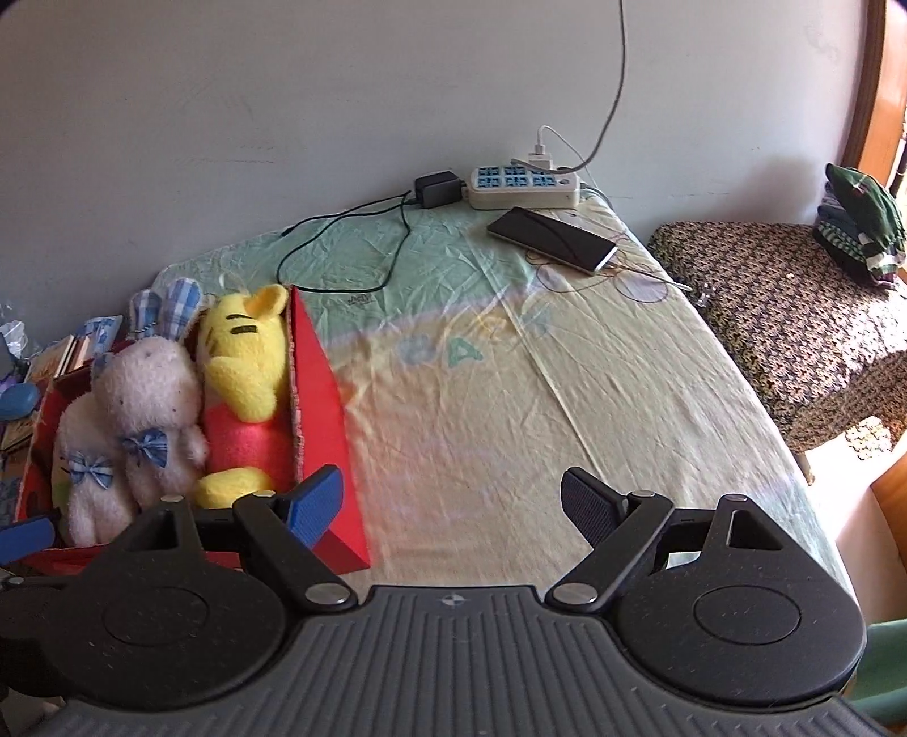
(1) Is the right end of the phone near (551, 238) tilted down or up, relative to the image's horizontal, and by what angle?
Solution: down by 21 degrees
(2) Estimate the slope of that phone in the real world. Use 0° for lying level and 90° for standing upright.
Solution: 0 degrees
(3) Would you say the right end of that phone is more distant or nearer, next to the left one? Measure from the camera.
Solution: nearer
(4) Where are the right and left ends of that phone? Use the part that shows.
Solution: (610, 262) and (490, 216)
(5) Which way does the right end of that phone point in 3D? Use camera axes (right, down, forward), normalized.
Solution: (0.76, 0.45, -0.47)
